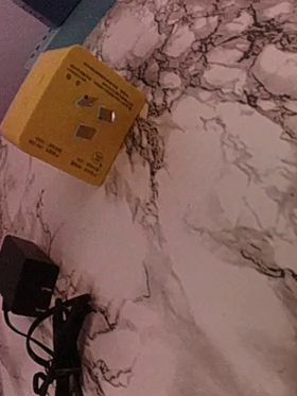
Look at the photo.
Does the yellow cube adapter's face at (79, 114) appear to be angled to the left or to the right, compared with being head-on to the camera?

to the right

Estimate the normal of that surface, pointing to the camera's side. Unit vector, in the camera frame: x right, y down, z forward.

(0.53, 0.27, -0.80)

